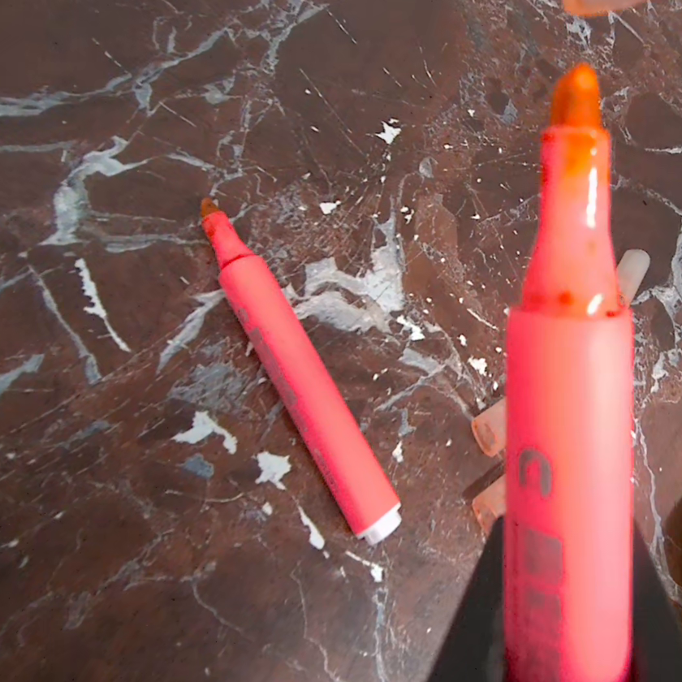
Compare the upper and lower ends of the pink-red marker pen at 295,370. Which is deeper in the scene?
upper

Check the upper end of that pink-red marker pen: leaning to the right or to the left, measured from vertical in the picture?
left

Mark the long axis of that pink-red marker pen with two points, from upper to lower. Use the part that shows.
202,200 and 387,536

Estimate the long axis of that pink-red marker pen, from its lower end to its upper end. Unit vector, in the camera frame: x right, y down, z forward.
x=-0.50, y=-0.85, z=0.18

